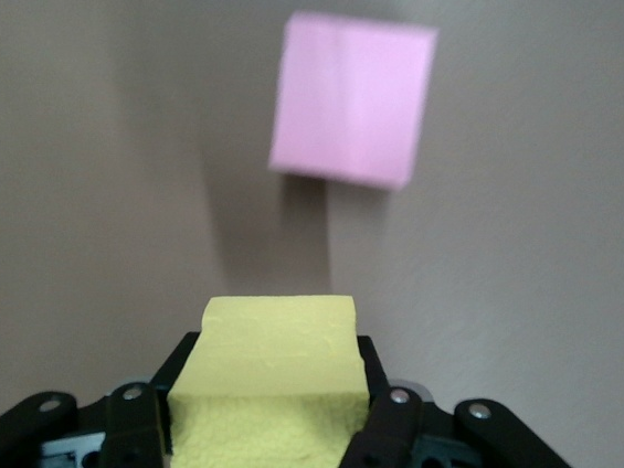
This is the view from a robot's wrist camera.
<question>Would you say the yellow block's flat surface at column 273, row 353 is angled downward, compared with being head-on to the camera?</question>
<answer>no</answer>
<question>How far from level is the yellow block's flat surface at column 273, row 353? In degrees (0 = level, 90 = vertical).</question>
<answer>86 degrees</answer>
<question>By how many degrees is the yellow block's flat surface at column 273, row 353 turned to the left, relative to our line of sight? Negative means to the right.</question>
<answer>3</answer>
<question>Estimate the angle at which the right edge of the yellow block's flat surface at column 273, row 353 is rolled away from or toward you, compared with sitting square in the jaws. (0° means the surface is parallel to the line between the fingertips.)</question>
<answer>away from me by 1 degree</answer>
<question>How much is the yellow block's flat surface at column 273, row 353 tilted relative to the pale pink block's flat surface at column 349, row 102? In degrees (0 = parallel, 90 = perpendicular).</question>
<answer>85 degrees</answer>
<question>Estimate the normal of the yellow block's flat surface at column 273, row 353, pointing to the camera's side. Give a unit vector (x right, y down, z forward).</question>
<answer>x=0.00, y=-0.96, z=-0.27</answer>
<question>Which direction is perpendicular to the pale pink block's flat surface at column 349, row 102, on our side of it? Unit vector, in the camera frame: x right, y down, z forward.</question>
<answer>x=-0.12, y=0.19, z=-0.97</answer>
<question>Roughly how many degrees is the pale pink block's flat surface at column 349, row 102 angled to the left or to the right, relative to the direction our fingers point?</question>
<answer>to the left by 8 degrees</answer>
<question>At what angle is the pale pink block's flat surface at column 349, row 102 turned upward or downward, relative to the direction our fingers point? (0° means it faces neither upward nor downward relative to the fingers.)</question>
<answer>downward by 2 degrees</answer>
